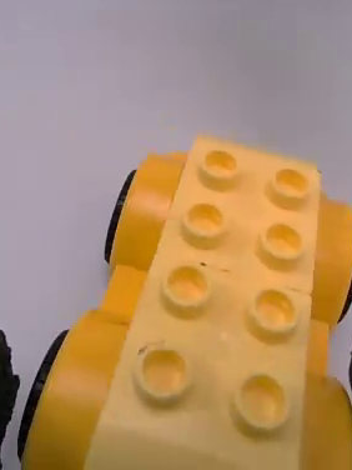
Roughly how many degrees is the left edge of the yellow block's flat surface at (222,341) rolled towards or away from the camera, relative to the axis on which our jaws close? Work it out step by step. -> Normal (right, down, forward): [0.12, -0.58, -0.80]
Line between the fingertips: [1.00, -0.01, -0.02]
Result: towards by 8 degrees
